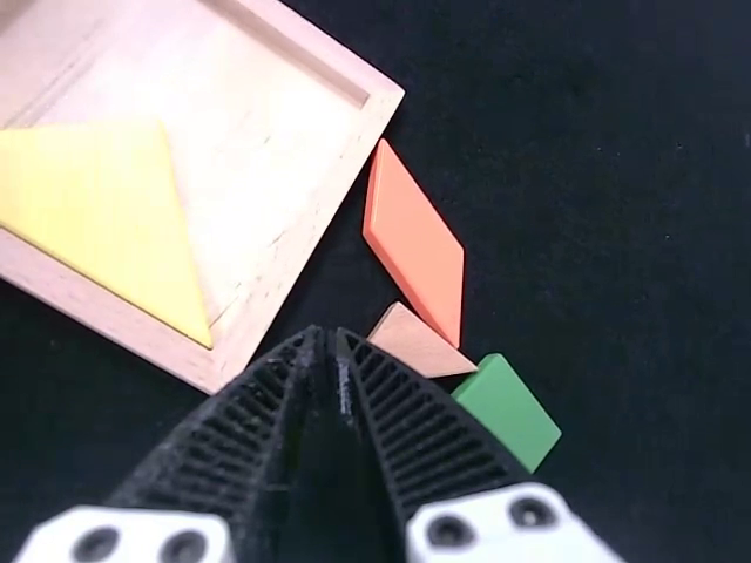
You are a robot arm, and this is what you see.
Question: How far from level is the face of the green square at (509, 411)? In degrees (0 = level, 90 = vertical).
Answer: 0°

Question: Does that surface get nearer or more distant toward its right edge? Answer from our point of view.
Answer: More distant

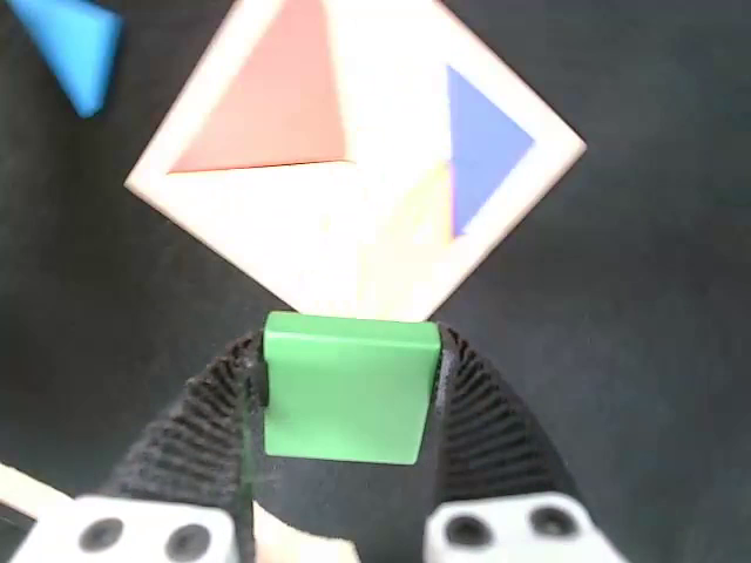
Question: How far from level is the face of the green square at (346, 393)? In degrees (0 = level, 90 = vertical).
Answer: 11°

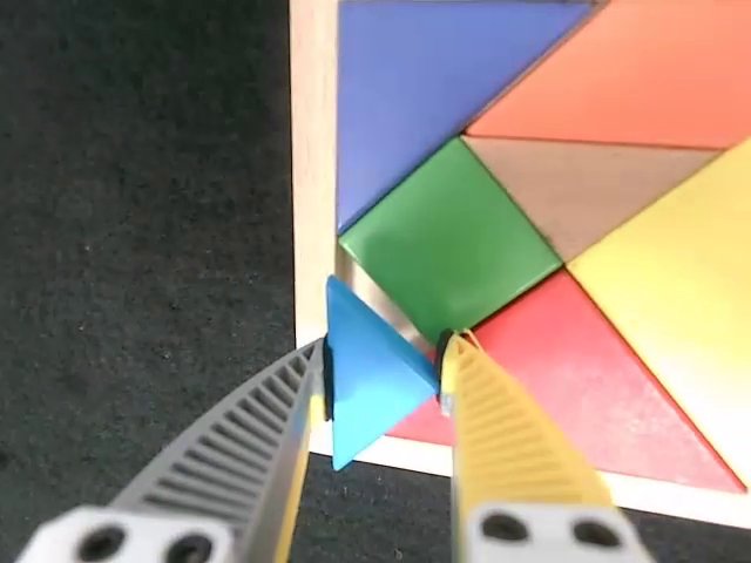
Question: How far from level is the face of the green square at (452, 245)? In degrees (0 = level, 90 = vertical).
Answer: 1°

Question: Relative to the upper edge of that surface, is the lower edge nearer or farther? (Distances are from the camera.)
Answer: Farther

